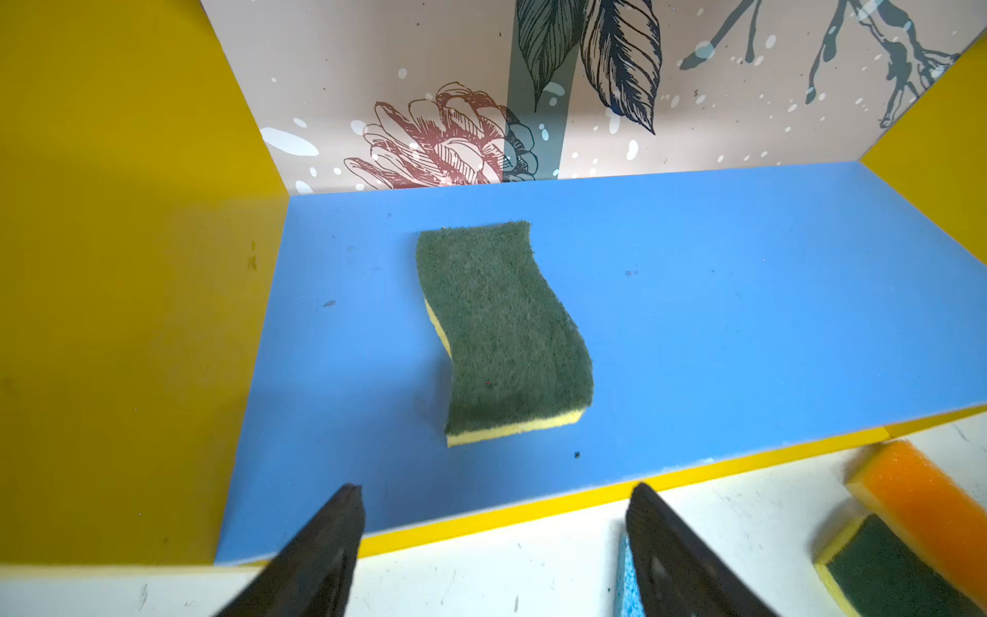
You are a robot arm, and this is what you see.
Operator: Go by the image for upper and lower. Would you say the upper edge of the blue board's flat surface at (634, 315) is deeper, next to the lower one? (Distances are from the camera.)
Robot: yes
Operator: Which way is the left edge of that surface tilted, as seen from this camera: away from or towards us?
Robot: towards
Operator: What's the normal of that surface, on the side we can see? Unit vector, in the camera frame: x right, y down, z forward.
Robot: (0.07, -0.56, -0.82)
